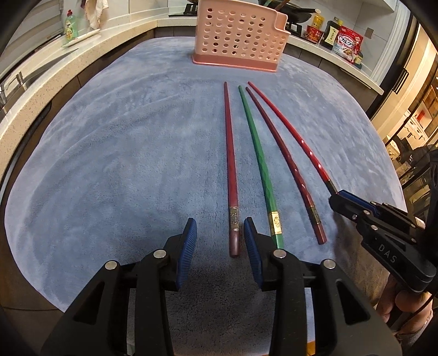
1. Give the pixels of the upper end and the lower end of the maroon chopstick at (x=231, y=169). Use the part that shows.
(x=225, y=81) and (x=235, y=257)
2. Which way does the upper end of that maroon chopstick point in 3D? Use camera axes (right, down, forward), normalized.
x=-0.01, y=-0.87, z=0.50
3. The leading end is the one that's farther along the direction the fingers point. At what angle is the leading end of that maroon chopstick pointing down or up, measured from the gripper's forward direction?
45° up
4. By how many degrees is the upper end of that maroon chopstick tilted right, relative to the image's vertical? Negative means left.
-3
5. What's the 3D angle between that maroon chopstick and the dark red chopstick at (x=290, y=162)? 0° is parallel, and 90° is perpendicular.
13°
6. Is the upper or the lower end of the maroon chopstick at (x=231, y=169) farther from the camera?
Upper
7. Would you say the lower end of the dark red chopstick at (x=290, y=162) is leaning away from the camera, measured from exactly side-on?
No
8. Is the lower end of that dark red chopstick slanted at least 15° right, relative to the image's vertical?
Yes
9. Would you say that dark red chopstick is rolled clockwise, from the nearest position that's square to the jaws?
No
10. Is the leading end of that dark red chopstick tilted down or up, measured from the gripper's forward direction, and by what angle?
46° up
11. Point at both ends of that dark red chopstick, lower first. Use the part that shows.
(x=323, y=243) and (x=246, y=87)
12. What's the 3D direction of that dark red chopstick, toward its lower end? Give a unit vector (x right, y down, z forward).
x=0.23, y=0.86, z=-0.46
